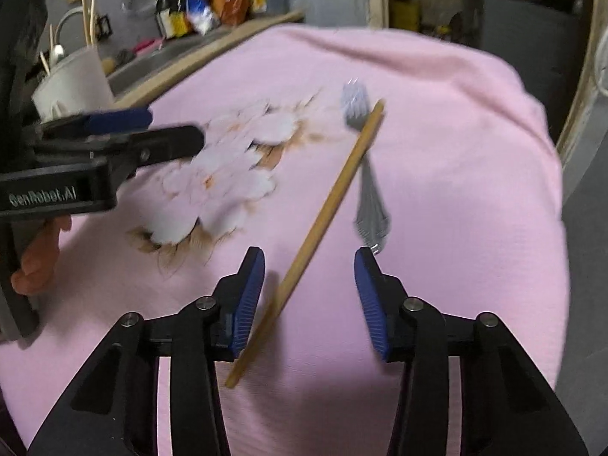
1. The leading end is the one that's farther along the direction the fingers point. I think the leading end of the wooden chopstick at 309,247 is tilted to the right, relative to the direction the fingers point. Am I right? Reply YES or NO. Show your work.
Ends: upper 383,101; lower 228,387
Axis, lower to upper (right, down, forward): (0.45, -0.79, 0.41)
Fingers: (0.01, -0.41, 0.91)
Result: YES
